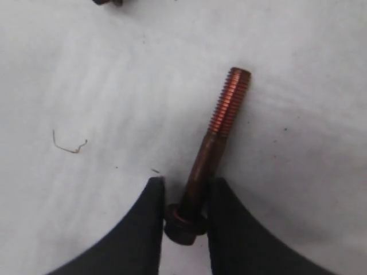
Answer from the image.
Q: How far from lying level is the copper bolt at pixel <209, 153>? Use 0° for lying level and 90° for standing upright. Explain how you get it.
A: Ends: upper <241, 69>; lower <176, 242>
Axis, lower to upper (right, down, forward): [0.34, -0.93, -0.15]
Up: [-0.15, 0.19, -0.97]
Result: 5 degrees.
